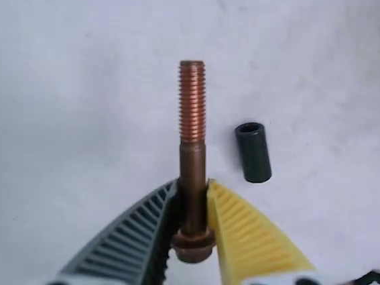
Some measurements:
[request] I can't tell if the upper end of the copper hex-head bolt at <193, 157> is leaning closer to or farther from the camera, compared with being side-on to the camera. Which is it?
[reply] Closer to the camera.
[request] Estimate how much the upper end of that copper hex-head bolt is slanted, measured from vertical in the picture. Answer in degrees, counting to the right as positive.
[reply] -1
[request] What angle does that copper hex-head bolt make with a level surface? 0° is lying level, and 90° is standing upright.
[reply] 10°.
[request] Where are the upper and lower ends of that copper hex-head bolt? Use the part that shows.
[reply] <192, 60> and <194, 263>
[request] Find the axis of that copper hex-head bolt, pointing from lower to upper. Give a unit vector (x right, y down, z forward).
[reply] [-0.01, -0.96, -0.29]
